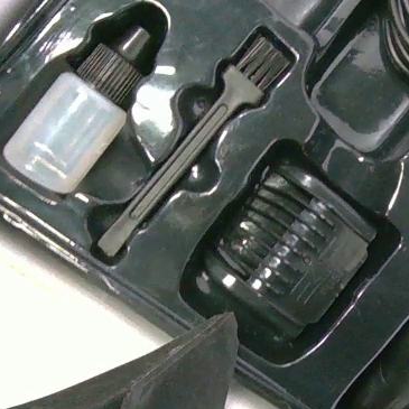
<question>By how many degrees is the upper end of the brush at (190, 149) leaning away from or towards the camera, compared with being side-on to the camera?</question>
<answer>0 deg.</answer>
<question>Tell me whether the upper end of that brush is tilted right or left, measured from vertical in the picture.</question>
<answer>Right.</answer>
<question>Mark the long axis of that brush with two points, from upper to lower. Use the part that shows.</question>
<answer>(276, 47) and (104, 252)</answer>
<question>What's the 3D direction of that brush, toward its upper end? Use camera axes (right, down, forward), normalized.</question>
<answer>[0.63, -0.78, -0.07]</answer>
